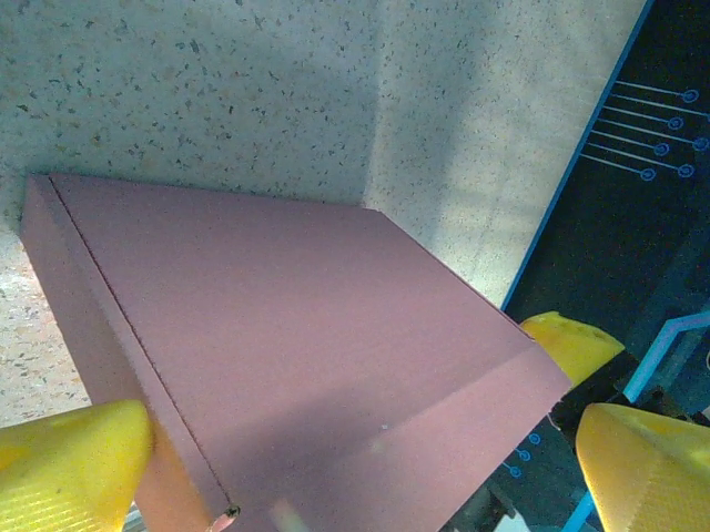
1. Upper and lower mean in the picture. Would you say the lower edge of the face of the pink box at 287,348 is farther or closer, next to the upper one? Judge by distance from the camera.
Closer.
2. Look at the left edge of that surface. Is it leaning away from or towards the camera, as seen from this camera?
Towards.
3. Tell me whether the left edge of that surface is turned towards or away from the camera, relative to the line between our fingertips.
Towards.
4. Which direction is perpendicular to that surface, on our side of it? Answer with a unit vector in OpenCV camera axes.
[0.44, -0.79, -0.43]
